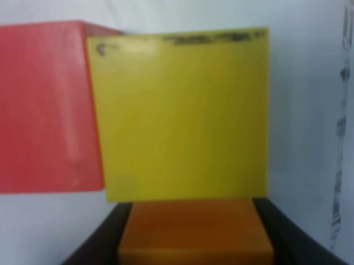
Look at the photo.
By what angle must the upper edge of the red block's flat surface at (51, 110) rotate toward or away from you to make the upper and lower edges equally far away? turn it away from me by 9 deg
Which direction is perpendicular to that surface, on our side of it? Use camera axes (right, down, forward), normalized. x=0.10, y=0.21, z=-0.97
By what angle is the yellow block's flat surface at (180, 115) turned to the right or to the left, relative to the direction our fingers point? left by 4 deg
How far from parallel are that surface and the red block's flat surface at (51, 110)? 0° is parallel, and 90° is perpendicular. 9 deg
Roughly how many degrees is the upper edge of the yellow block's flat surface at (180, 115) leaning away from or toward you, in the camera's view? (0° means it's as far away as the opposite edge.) toward by 12 deg
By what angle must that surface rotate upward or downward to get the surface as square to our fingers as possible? turn it down by 7 deg
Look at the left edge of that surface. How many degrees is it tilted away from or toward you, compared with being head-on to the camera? away by 2 deg
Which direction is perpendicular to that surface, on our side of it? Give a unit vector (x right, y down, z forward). x=-0.04, y=0.26, z=-0.96
